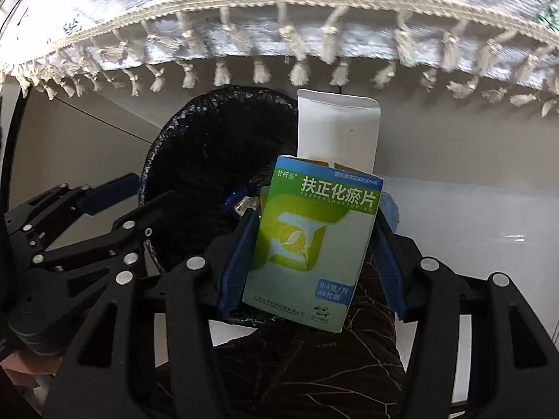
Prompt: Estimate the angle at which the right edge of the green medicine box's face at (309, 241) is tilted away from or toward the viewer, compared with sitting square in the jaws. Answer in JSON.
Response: {"direction": "toward", "degrees": 11}

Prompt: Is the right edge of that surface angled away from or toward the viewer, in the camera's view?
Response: Toward.

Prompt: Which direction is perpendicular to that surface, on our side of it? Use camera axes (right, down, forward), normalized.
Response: [-0.32, -0.01, -0.95]

